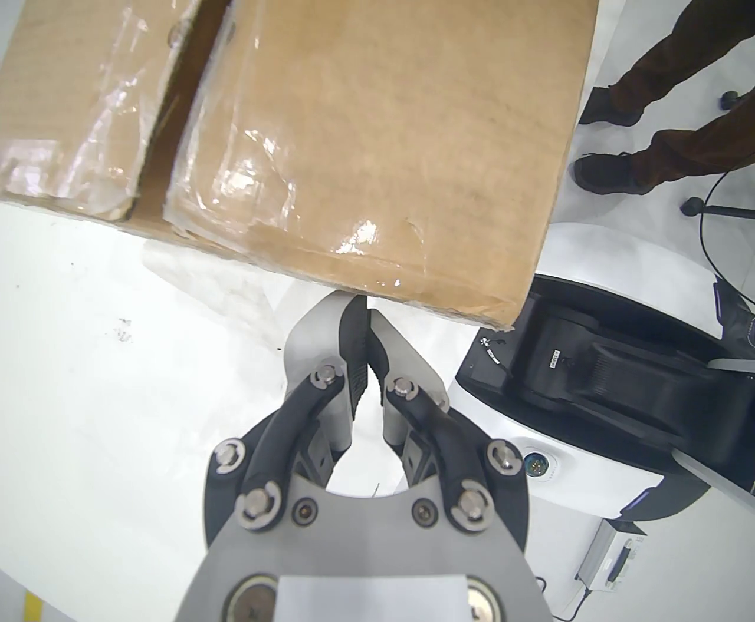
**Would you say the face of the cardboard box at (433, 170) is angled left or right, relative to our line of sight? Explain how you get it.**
Normal (right, down, forward): x=0.14, y=0.09, z=-0.99
Result: right

